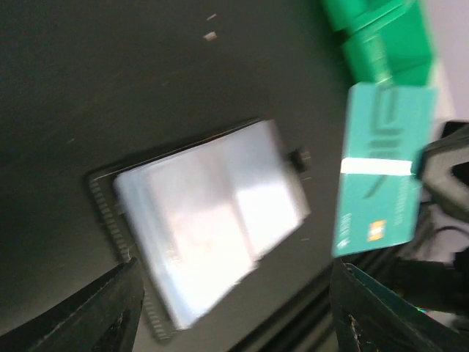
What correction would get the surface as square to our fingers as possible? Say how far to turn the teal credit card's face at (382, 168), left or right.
turn it 21° left
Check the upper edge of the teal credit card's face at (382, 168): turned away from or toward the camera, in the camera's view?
toward
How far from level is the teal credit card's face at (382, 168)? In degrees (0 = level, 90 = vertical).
31°
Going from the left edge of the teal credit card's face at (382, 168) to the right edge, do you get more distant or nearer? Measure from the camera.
more distant
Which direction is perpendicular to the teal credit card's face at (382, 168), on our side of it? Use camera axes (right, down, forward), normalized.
x=0.34, y=0.21, z=-0.92
